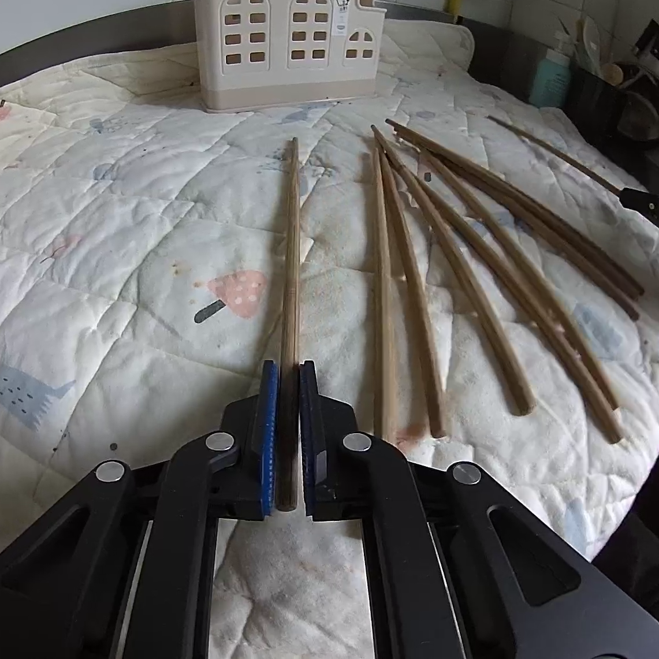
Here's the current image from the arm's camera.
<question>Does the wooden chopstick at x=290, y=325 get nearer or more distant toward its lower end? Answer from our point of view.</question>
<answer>Nearer</answer>
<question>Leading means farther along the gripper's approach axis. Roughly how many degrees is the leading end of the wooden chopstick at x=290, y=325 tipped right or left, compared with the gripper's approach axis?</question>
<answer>Right by 2 degrees</answer>
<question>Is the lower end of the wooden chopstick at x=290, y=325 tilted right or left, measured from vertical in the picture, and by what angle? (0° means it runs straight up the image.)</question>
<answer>Left by 1 degree</answer>
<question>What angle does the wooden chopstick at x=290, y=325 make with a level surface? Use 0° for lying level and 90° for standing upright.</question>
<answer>0 degrees</answer>
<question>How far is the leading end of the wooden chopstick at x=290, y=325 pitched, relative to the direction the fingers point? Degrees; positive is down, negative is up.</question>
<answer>-32</answer>
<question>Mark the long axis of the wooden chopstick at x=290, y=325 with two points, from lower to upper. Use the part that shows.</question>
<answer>x=285, y=510 and x=294, y=137</answer>
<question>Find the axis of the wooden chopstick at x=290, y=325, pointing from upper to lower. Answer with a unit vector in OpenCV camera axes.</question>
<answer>[0.05, 0.82, -0.57]</answer>
